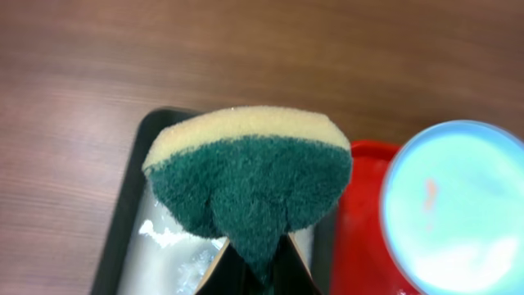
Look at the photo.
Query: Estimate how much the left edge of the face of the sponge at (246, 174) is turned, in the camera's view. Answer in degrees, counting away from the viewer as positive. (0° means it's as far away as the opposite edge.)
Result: -1
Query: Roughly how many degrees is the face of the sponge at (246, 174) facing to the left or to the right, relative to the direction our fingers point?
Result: 4° to the right
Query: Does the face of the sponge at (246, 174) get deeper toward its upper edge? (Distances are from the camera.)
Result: nope
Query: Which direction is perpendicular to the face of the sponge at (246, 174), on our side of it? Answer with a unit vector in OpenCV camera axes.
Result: (0.07, 0.41, -0.91)
